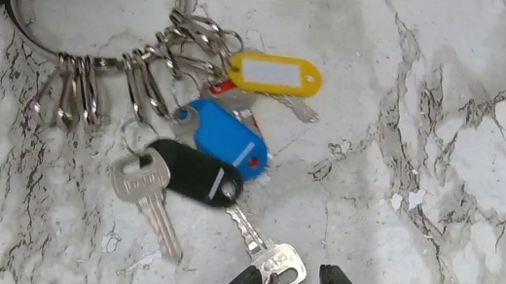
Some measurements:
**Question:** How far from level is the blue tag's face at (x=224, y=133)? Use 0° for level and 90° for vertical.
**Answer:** 18 degrees.

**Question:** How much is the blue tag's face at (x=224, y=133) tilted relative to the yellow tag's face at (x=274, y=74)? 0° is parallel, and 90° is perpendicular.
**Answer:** 21 degrees.

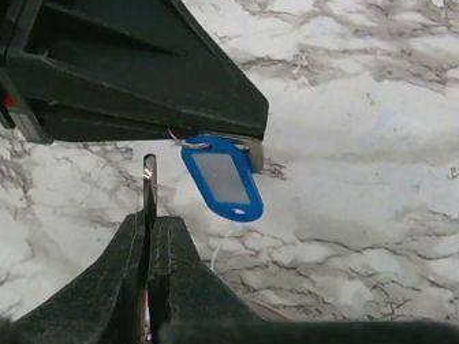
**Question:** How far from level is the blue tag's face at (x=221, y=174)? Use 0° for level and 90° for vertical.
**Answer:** 72 degrees.

